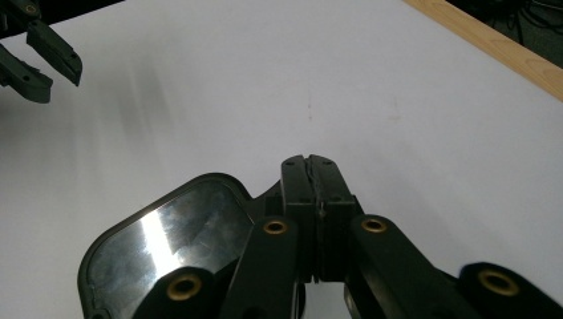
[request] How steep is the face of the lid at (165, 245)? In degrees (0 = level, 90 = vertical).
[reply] 4°
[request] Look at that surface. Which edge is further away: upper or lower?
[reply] the upper edge
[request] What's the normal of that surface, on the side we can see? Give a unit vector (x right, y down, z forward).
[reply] x=-0.01, y=-0.52, z=-0.85
